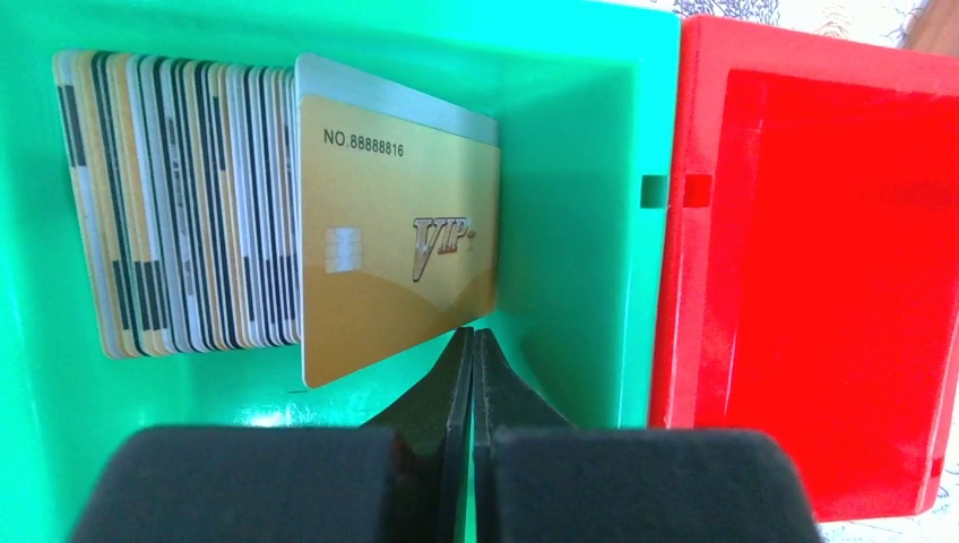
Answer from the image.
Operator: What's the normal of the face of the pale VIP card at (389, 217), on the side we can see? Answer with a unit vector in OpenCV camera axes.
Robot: [0.86, 0.13, -0.50]
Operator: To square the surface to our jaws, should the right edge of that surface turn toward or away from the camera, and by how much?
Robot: Turn it toward the camera by 59 degrees
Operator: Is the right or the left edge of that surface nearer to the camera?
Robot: Left
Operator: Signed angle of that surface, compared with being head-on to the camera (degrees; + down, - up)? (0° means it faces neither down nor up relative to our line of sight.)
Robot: 6
